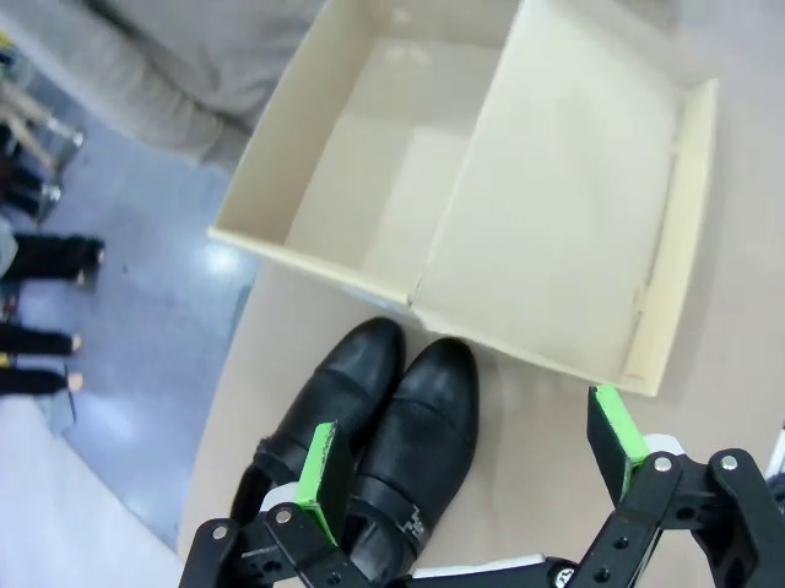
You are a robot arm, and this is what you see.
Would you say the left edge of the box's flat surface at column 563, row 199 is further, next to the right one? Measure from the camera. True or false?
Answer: False
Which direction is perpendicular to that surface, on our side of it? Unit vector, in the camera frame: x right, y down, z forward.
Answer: (0.25, 0.03, -0.97)
